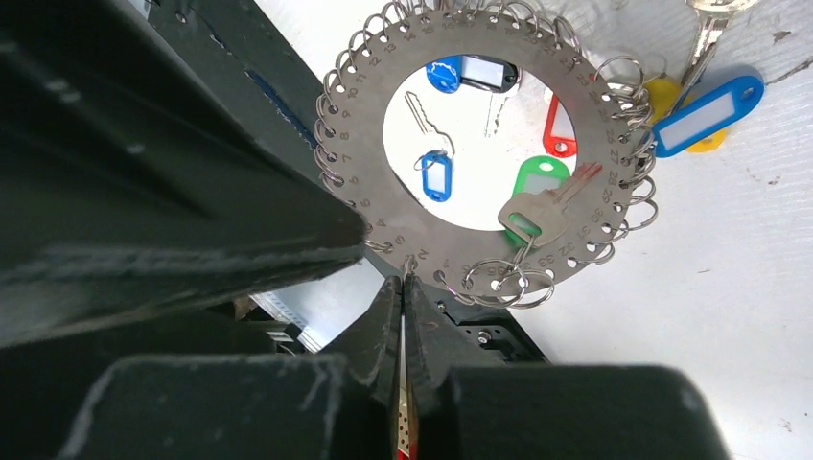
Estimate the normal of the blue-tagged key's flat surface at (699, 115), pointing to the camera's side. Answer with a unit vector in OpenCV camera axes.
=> [-0.36, 0.49, -0.79]
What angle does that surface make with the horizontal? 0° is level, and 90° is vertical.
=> 18°
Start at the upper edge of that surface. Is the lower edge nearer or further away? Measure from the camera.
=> Further away
